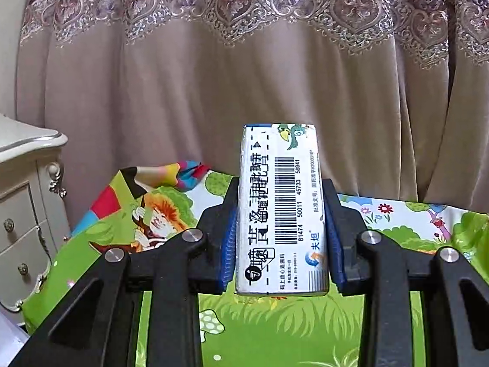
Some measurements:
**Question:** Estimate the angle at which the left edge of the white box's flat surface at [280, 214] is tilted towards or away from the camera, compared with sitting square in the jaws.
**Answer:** 0°.

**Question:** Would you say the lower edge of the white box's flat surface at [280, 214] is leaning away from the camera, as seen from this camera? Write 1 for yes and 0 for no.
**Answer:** 0

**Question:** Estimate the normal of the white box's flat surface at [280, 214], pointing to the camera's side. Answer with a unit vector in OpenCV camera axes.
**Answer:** x=-0.10, y=-0.40, z=-0.91

